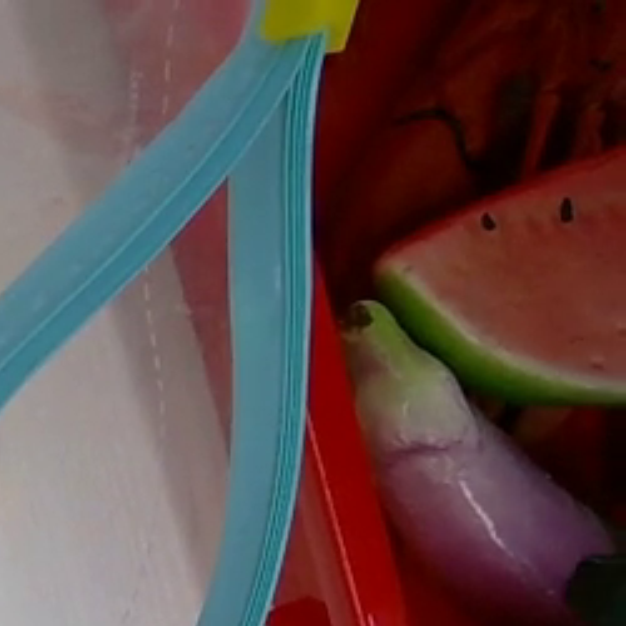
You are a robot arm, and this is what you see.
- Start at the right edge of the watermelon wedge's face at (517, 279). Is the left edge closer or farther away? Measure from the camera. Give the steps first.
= Normal (right, down, forward): x=0.39, y=-0.41, z=-0.82
Result: Closer
